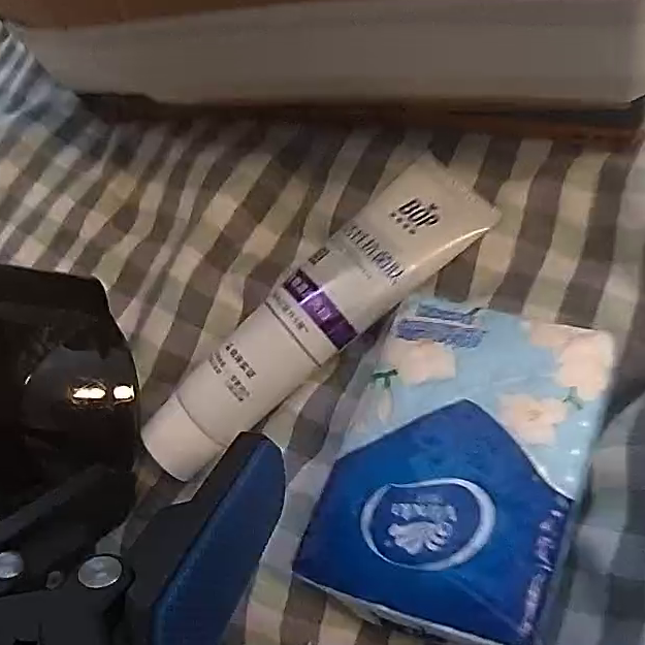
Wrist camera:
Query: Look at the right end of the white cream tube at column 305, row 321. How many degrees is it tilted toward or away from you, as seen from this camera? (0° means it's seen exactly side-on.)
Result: Away by 4°
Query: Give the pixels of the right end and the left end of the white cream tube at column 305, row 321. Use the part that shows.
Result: column 469, row 177 and column 148, row 469
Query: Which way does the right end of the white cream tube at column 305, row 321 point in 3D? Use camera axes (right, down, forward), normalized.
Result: (0.74, -0.67, 0.08)
